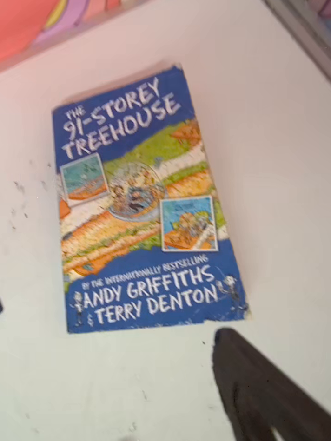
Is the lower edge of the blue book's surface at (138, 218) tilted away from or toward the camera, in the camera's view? toward
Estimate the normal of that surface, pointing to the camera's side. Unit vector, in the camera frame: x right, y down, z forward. [-0.05, -0.27, -0.96]
